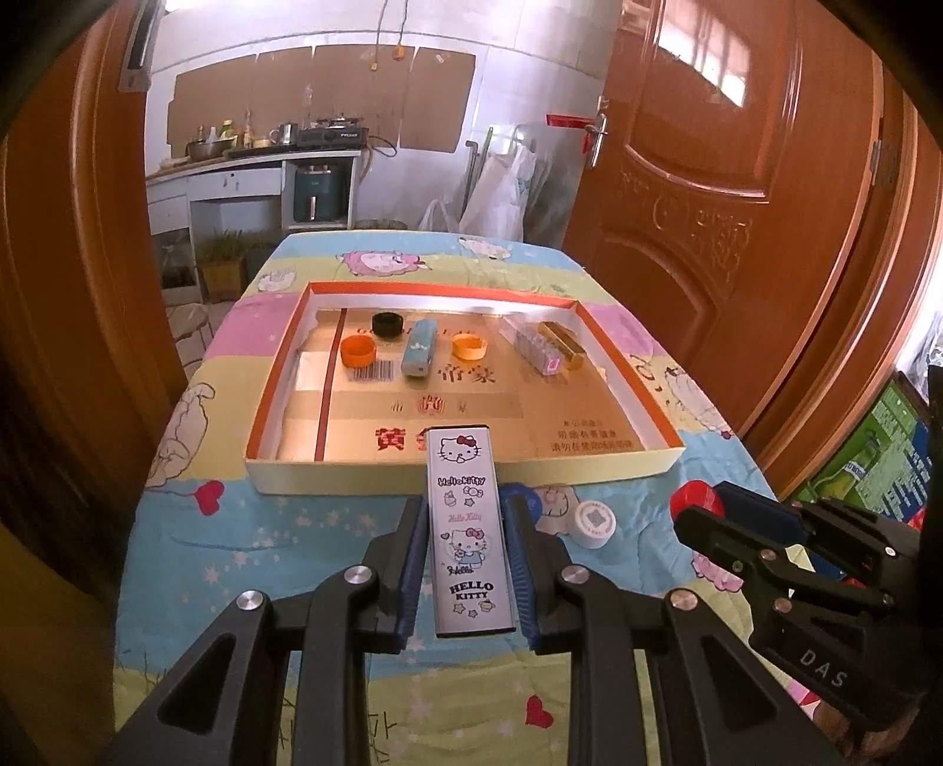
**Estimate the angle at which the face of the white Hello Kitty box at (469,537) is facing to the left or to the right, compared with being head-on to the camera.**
To the right by 5°

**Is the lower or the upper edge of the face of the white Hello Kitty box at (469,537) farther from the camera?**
The upper edge

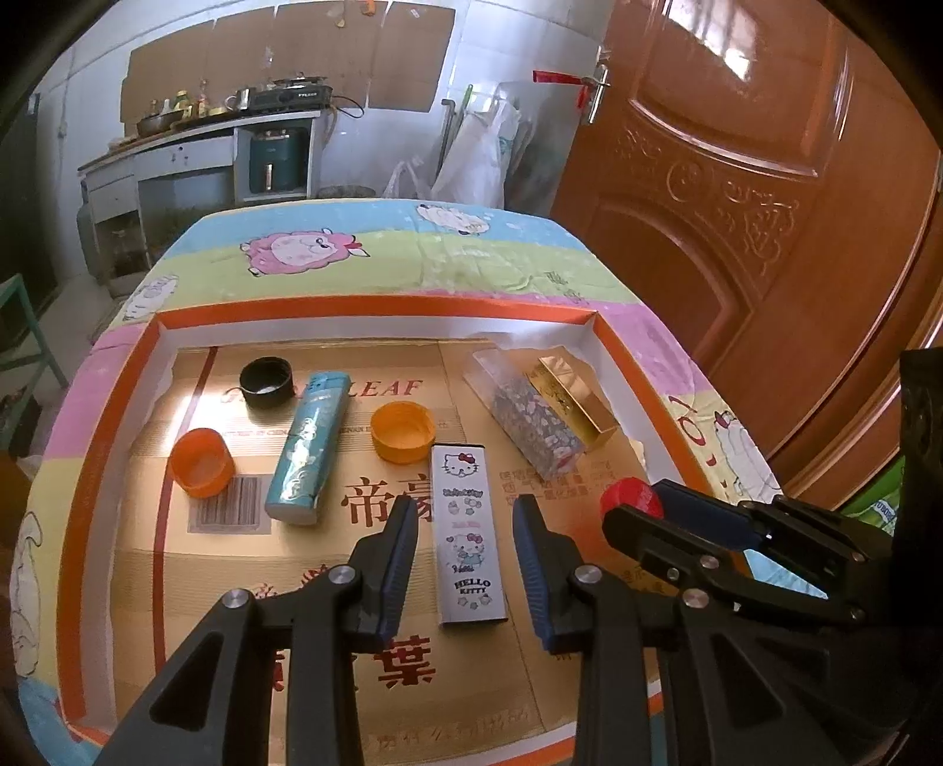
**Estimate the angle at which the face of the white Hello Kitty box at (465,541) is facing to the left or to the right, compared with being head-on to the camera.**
To the right by 12°

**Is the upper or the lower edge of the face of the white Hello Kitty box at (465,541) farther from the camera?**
The upper edge

